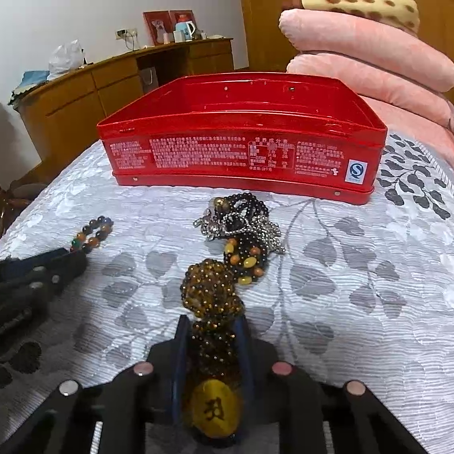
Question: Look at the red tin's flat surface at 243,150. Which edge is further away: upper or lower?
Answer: The lower edge.

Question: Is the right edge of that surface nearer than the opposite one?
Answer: Yes.

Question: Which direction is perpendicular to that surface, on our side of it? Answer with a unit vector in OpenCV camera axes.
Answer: (-0.23, 0.67, -0.70)

